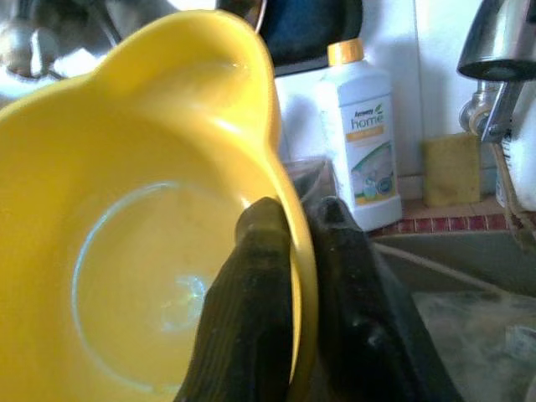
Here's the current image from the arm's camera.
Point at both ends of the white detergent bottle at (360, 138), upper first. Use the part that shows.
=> (347, 40) and (371, 230)
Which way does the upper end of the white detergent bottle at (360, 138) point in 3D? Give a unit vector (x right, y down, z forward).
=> x=-0.19, y=-0.94, z=-0.29
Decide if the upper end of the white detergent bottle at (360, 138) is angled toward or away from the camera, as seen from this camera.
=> toward
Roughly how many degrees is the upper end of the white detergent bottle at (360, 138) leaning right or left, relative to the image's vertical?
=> left by 7 degrees
